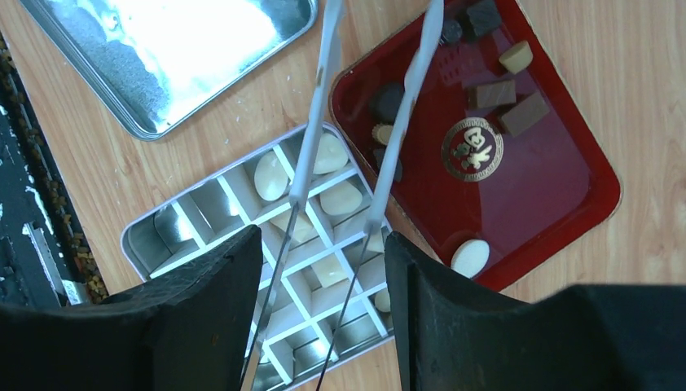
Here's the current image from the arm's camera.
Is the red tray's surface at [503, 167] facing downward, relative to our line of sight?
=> yes
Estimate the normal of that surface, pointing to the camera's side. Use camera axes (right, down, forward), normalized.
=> [0.06, 0.24, -0.97]
